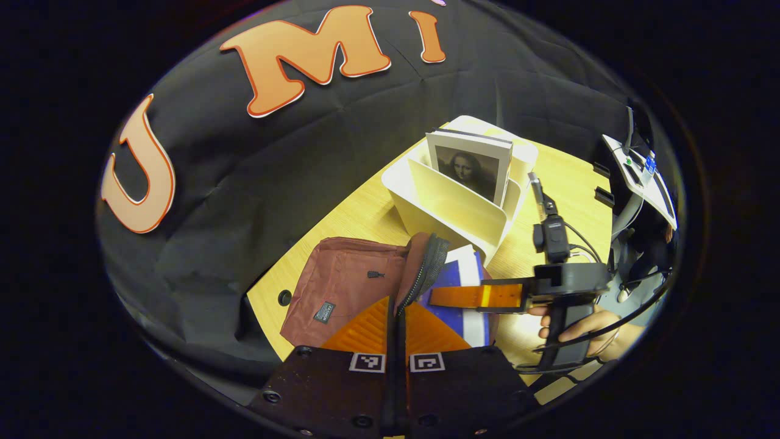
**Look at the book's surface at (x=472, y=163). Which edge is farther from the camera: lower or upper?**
The lower edge

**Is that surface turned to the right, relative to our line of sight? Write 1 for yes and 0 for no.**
0

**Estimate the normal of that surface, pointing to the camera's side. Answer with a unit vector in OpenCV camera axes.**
(-0.69, 0.65, -0.32)

